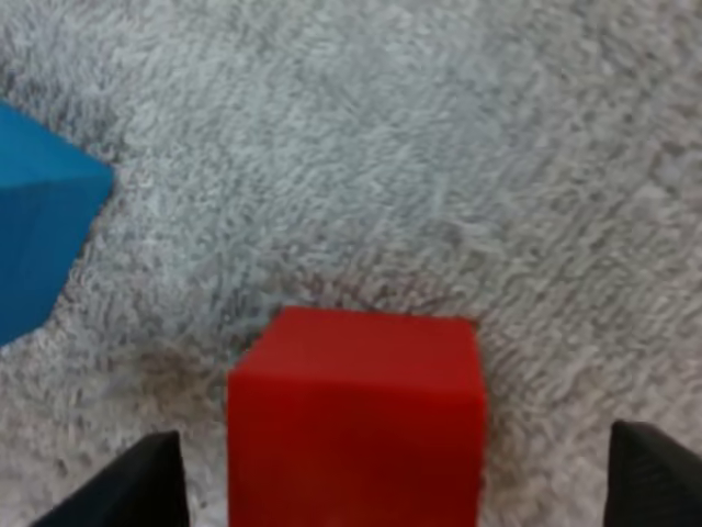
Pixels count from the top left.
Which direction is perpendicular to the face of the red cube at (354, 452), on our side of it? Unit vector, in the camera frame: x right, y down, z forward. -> [-0.12, 0.14, -0.98]
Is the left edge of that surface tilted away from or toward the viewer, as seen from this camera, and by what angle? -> Away from the viewer by 7 degrees.
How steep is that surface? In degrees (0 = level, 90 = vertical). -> 2 degrees.
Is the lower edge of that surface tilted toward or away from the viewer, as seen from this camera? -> Away from the viewer.
